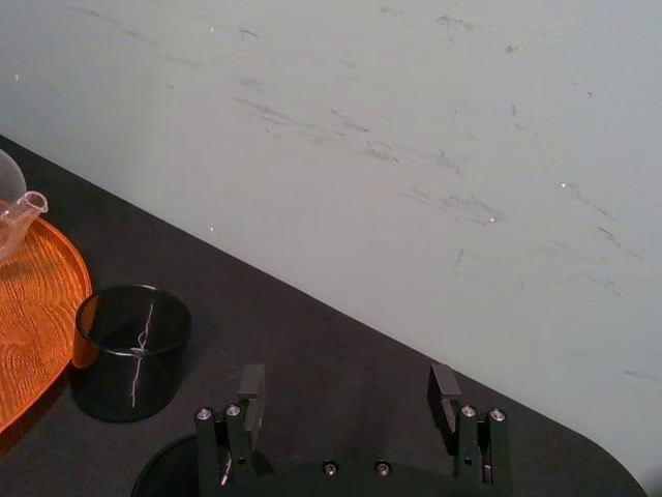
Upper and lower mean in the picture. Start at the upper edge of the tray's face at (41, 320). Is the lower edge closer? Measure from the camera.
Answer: yes
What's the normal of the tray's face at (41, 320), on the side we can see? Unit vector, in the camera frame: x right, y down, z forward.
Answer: x=0.33, y=-0.84, z=-0.43
